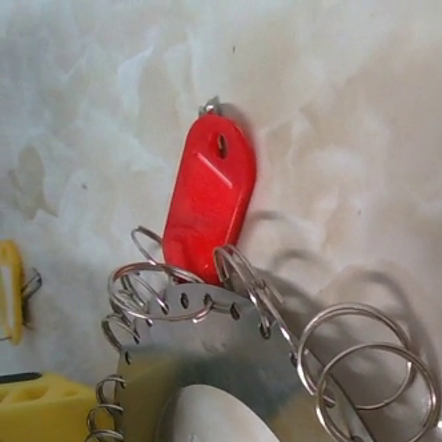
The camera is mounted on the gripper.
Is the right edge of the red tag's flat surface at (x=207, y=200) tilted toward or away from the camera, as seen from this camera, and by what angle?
55° toward
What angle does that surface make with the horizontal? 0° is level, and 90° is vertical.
4°
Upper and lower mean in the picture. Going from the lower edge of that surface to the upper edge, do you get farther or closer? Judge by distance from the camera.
closer
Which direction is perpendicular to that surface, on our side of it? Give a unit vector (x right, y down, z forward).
(-0.80, 0.11, -0.59)
